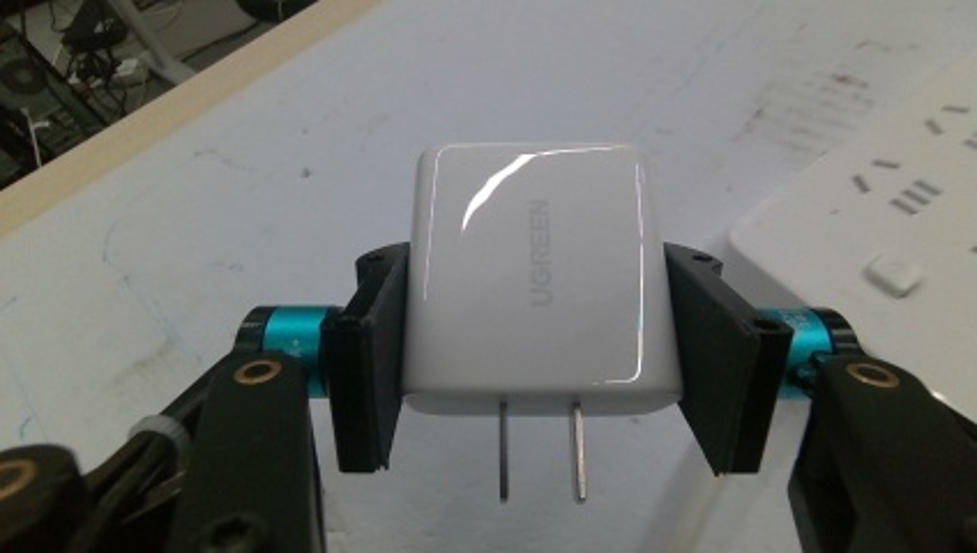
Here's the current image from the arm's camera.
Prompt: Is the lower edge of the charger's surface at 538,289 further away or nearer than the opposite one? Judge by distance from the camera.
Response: Nearer

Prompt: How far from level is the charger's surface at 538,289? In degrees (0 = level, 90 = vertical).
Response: 11°

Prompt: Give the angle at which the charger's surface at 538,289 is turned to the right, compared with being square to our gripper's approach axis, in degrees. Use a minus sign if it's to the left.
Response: -3

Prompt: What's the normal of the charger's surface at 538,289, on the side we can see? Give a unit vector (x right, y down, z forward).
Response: x=-0.03, y=-0.40, z=-0.92

